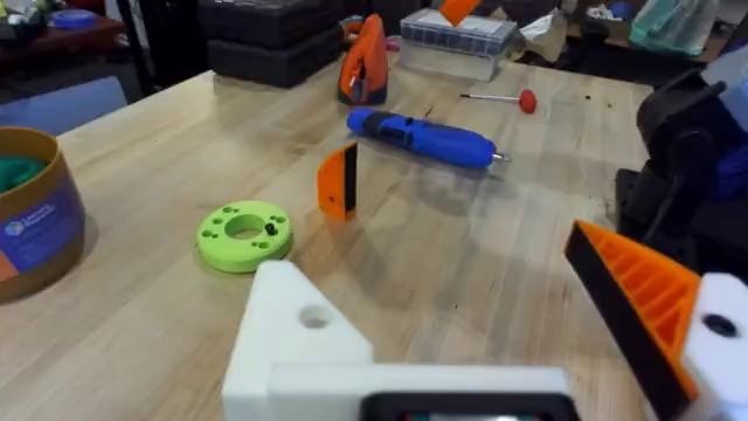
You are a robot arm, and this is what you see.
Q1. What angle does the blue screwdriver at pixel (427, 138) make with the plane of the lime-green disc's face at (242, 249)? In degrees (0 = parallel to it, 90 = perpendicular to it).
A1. 1°

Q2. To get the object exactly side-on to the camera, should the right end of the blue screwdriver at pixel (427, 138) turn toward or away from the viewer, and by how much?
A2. Turn it away from the viewer by 19°

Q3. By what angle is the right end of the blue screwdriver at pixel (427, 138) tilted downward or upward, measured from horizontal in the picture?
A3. Down by 16°

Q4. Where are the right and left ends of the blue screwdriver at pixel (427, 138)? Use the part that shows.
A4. (509, 161) and (348, 116)

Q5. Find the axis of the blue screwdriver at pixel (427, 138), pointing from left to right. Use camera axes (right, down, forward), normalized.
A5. x=0.87, y=0.32, z=-0.37

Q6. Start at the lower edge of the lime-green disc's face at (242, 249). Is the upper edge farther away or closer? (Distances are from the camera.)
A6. Farther away

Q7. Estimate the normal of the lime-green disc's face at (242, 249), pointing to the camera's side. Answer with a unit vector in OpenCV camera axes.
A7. x=0.05, y=-0.78, z=-0.62

